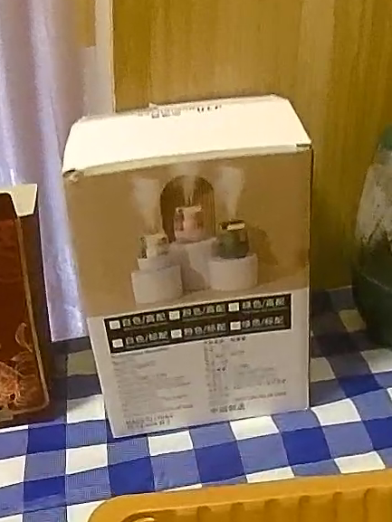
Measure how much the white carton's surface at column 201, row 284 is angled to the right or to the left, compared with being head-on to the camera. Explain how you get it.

Normal (right, down, forward): (0.07, 0.43, -0.90)
Result: Right by 5 degrees

